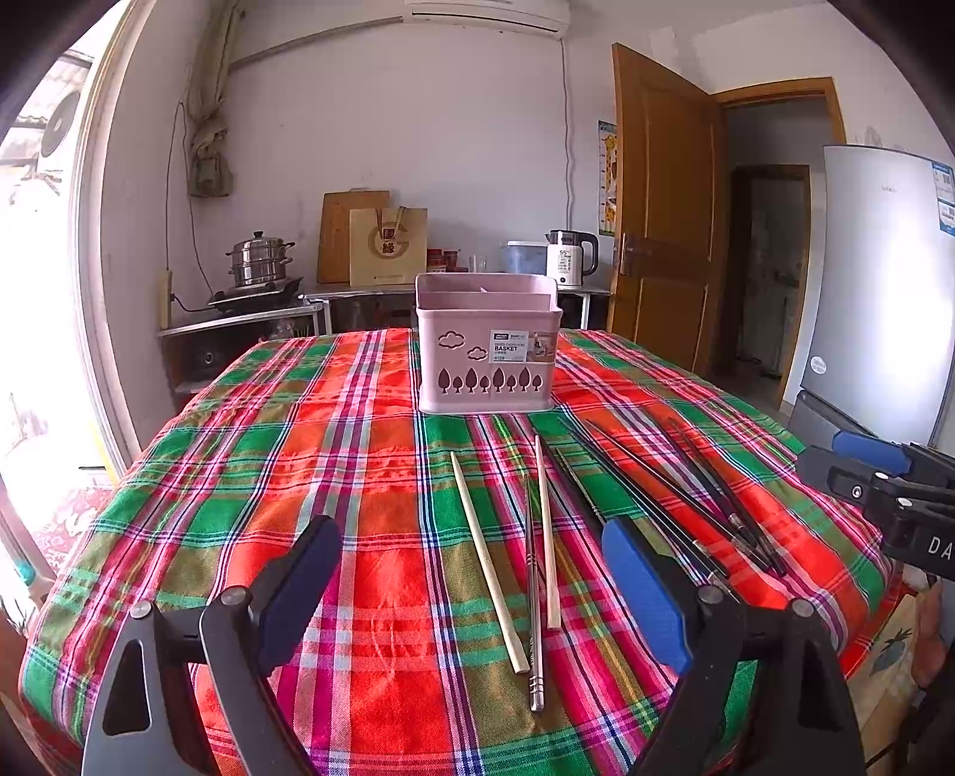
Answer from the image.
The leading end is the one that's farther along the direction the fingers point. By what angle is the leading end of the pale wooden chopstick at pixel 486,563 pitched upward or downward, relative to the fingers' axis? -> Up by 12°.
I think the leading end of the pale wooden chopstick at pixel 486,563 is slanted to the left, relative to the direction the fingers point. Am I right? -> Yes.
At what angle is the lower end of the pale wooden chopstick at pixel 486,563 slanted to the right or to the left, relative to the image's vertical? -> Right by 18°.
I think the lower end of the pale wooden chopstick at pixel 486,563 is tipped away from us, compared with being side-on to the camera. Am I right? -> No.
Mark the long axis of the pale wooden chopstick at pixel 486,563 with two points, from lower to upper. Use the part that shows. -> 522,673 and 451,452
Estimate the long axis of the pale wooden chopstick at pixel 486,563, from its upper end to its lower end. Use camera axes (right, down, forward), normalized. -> x=0.22, y=0.38, z=-0.90
